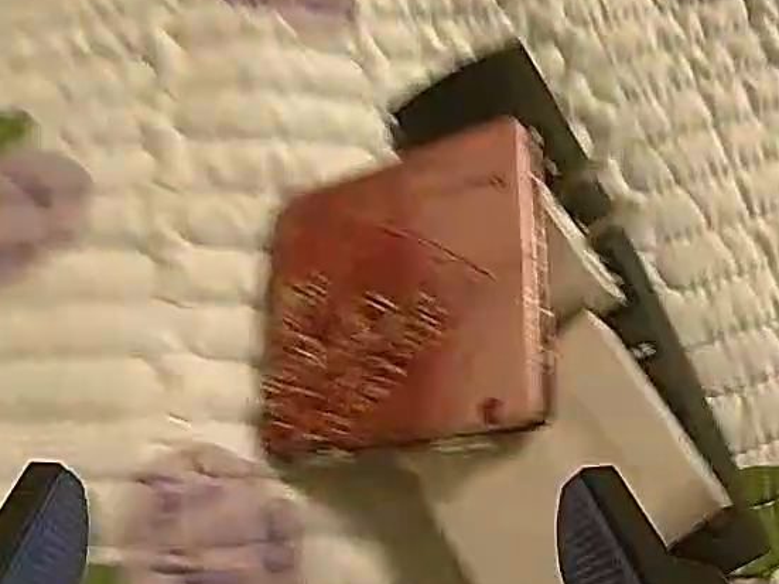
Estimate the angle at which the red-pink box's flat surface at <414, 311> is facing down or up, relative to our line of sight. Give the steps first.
Normal (right, down, forward): [-0.56, -0.29, -0.78]
Result: 19° up
